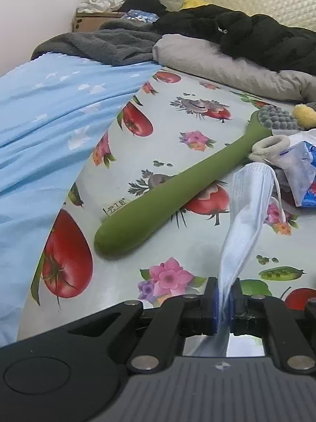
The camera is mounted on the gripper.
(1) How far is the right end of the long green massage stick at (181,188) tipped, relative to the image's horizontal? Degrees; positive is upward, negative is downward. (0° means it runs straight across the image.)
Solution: 36
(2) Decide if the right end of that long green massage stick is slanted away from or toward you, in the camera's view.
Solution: Away
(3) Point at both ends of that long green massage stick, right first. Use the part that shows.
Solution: (269,128) and (98,253)
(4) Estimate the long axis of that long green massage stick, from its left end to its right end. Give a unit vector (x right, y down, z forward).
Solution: [0.65, -0.50, 0.57]
